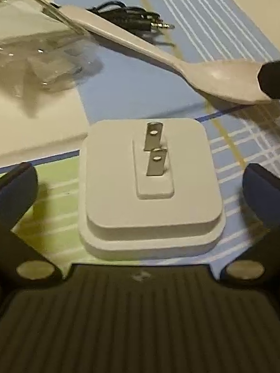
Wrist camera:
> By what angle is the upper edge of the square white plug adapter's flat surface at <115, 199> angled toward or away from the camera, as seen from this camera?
25 degrees away.
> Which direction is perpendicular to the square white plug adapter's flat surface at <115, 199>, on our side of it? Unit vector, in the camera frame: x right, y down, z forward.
[0.07, -0.45, -0.89]
